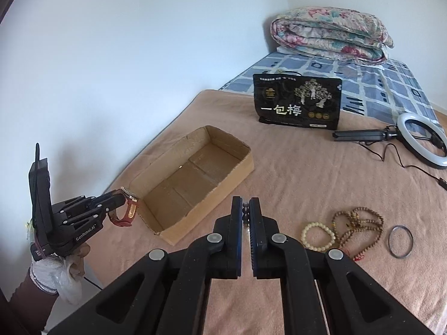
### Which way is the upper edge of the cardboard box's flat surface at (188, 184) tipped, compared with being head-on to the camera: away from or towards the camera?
away from the camera

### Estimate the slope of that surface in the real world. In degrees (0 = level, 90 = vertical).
2°

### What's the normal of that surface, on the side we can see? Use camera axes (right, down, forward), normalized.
[-0.23, -0.62, -0.75]

